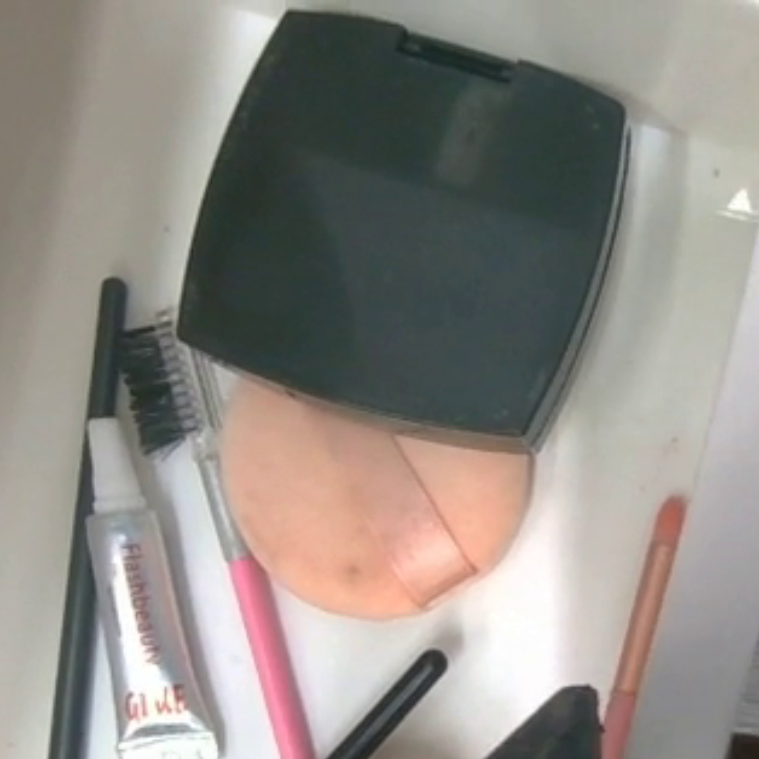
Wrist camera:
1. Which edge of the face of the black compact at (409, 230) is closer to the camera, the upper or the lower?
The lower edge.
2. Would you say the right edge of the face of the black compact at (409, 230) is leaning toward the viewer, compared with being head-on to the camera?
Yes.
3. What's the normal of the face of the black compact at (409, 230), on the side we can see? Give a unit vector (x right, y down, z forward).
(-0.31, -0.13, -0.94)
